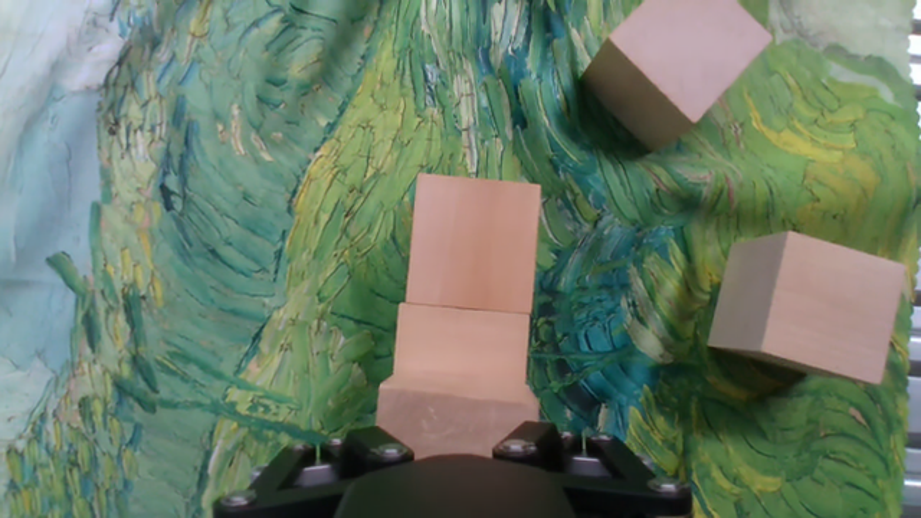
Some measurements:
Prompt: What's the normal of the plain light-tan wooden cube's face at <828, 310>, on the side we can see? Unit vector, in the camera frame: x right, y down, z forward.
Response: x=0.06, y=-0.08, z=-0.99

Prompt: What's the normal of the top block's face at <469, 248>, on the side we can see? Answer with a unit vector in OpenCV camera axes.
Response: x=0.05, y=-0.05, z=-1.00

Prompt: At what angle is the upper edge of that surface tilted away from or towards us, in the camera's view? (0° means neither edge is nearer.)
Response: 4 degrees away

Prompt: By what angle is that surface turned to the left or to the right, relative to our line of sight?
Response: 4 degrees right

